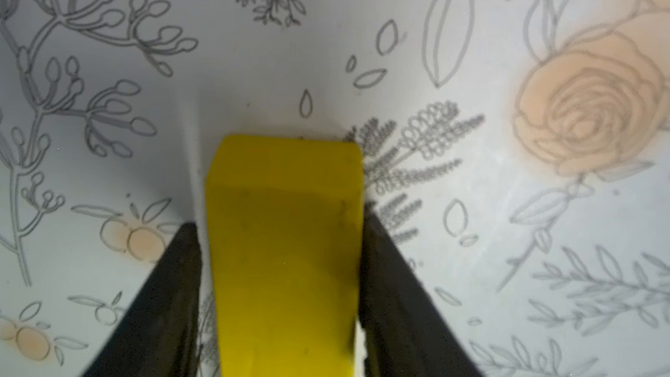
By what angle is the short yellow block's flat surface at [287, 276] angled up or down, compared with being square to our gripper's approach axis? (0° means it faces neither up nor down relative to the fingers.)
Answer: Up by 9°.
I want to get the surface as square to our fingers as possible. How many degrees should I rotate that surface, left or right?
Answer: Turn it right by 6°.
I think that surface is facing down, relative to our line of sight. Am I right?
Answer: Yes.
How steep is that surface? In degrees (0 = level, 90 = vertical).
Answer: 2°.
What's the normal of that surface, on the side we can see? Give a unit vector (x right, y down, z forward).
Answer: [0.01, 0.63, -0.78]
